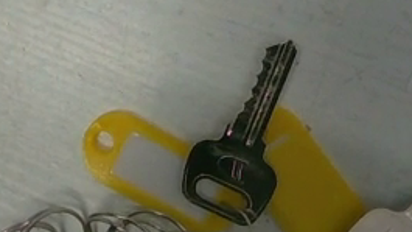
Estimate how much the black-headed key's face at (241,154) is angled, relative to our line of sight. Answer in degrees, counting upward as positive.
-24
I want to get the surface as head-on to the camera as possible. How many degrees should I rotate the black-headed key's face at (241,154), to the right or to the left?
Turn it right by 7 deg
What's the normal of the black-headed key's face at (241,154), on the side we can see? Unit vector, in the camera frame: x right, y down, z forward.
x=-0.16, y=0.35, z=-0.92
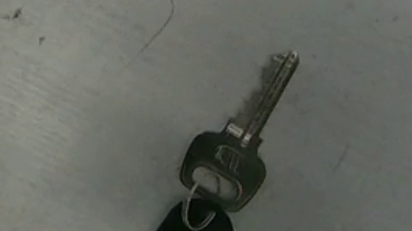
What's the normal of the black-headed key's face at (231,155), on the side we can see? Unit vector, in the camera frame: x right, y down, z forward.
x=-0.04, y=0.22, z=-0.97
